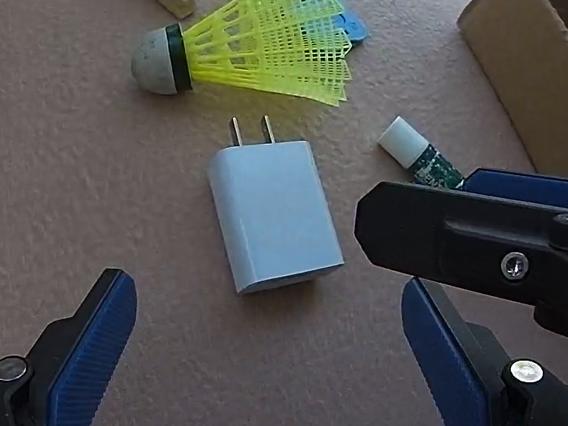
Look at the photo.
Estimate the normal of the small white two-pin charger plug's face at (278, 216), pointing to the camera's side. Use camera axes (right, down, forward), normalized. (0.32, -0.33, -0.89)
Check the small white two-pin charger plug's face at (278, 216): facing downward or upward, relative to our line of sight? up
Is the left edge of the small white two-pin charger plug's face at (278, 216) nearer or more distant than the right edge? nearer
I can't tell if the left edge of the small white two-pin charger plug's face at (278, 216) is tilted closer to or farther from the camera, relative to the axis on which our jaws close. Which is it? closer
